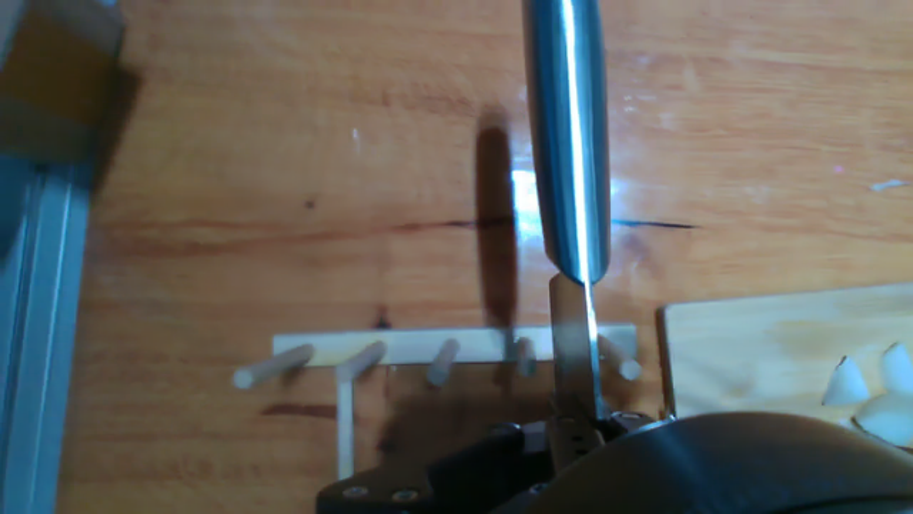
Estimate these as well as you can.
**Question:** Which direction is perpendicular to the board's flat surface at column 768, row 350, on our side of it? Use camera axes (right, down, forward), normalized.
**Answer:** (-0.06, -0.05, -1.00)

